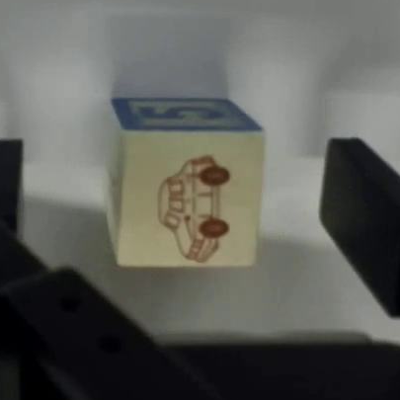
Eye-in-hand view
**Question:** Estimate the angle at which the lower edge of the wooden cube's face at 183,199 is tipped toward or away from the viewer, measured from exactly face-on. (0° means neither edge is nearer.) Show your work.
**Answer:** Normal (right, down, forward): x=0.19, y=0.34, z=-0.92
Result: away by 20 degrees

